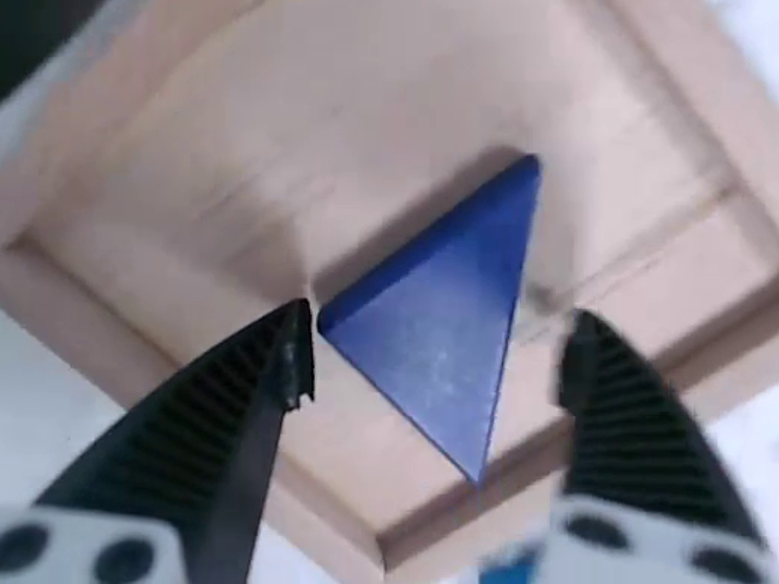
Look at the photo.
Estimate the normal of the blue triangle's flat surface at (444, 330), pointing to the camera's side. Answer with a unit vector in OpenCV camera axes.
[0.02, 0.46, -0.89]

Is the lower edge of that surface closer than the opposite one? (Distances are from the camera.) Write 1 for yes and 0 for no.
0

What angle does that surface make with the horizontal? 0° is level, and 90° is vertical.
3°

